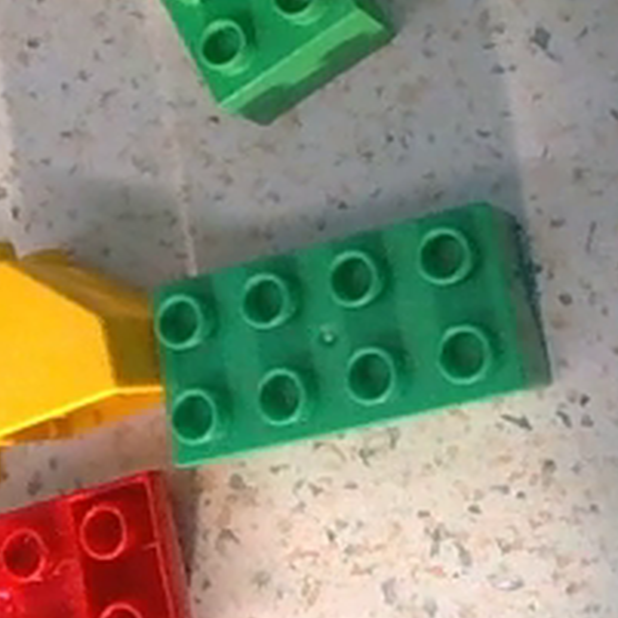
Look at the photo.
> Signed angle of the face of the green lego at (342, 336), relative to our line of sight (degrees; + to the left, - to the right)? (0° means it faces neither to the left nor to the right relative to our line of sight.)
21
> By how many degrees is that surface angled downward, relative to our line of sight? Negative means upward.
-1
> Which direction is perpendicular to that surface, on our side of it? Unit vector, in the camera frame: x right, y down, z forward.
x=-0.38, y=-0.04, z=-0.92
